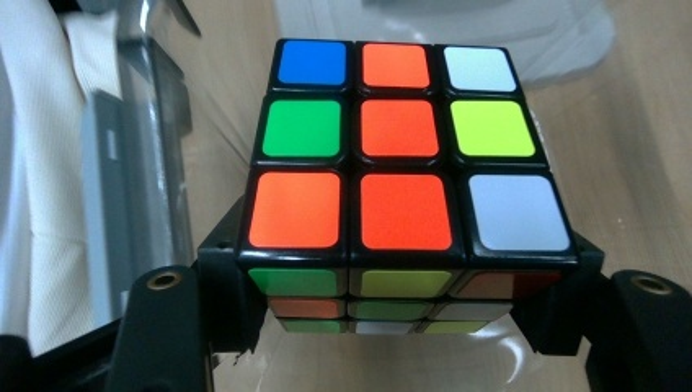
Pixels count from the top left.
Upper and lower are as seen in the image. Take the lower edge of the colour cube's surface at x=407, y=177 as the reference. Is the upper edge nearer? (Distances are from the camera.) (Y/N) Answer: N
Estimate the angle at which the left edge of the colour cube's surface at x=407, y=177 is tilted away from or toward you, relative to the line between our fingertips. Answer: 0°.
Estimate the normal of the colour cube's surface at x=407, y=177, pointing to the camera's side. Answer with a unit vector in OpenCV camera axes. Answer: x=0.02, y=-0.49, z=-0.87
